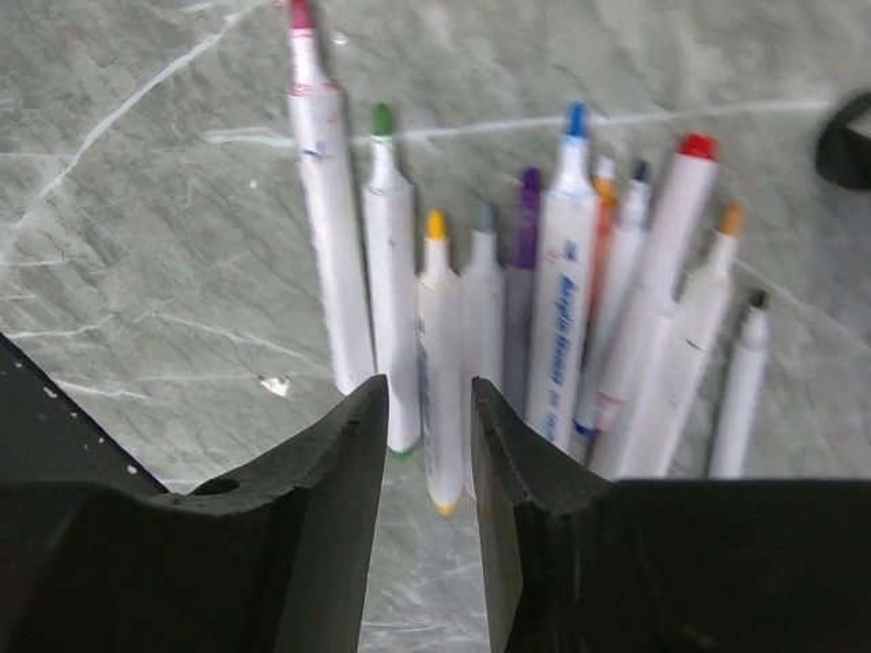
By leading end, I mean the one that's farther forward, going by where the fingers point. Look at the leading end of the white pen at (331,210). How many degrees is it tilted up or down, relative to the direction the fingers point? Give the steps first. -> Ends: upper (300,0); lower (358,391)
Axis, lower to upper (right, down, forward): x=-0.06, y=-0.89, z=-0.46
Fingers: x=0.02, y=-0.77, z=0.64
Result: up by 67 degrees
